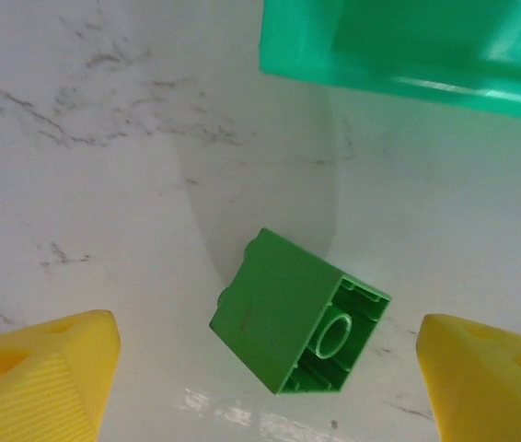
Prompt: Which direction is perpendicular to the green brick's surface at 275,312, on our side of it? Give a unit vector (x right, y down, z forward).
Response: (-0.60, -0.34, -0.72)

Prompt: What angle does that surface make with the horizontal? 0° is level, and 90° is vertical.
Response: 45°

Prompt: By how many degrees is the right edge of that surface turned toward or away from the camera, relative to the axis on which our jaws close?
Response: 36° toward

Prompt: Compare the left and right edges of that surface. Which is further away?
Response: left

